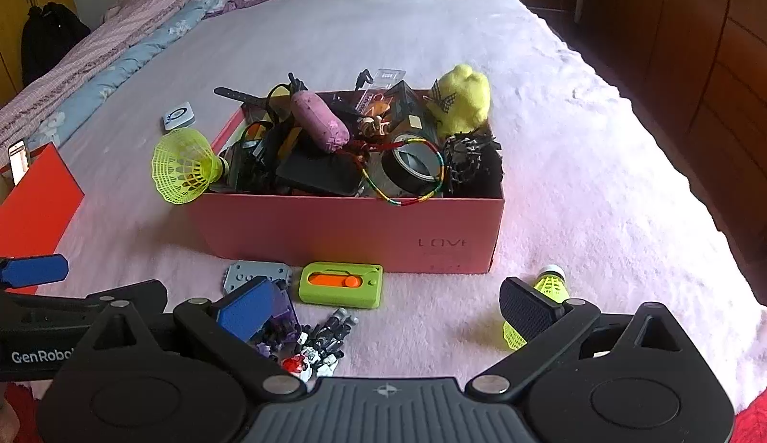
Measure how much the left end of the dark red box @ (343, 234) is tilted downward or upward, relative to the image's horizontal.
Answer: 3° up.
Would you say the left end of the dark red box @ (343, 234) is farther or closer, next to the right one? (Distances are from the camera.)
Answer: Farther.
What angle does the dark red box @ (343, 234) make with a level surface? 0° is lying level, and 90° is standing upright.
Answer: 2°.
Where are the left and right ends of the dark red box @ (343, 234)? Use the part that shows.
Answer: (185, 222) and (503, 241)
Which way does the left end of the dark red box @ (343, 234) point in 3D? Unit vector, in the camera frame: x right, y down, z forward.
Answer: x=-0.99, y=-0.05, z=0.12
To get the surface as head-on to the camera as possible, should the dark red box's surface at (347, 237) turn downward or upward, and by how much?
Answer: Turn it 51° up.
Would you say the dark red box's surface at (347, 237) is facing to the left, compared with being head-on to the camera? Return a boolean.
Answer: True
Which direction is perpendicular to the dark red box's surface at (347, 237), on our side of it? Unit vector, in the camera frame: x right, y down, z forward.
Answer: x=-0.11, y=0.74, z=-0.66
